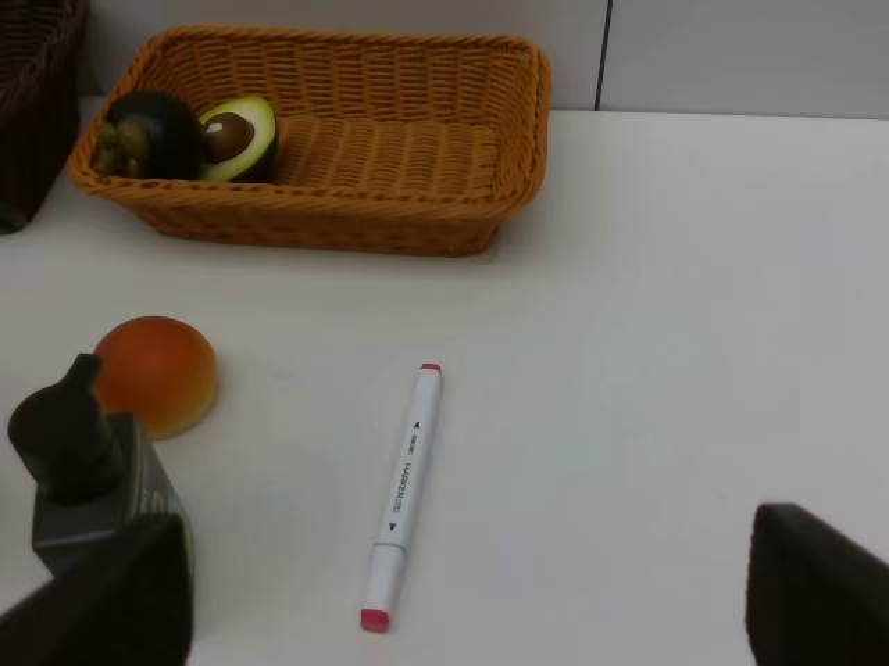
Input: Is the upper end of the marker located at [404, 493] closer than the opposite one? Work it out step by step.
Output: Ends: upper [433, 364]; lower [372, 631]
Axis, lower to upper (right, down, forward): [0.16, -0.70, 0.70]
Result: No.
